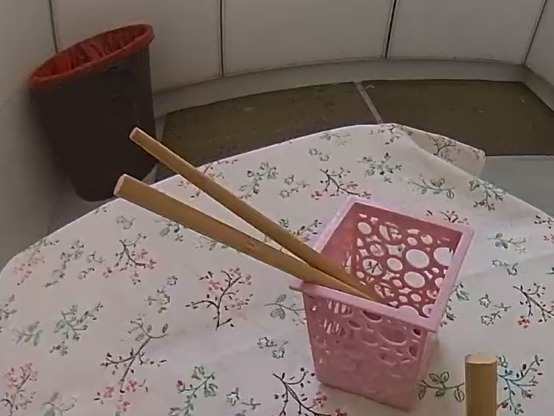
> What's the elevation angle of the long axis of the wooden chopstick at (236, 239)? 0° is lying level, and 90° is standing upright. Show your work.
Ends: left (116, 184); right (359, 298)
Axis, right to left (right, down, forward): [-0.74, -0.43, -0.52]
Up: [-0.10, -0.77, -0.63]
Result: 47 deg
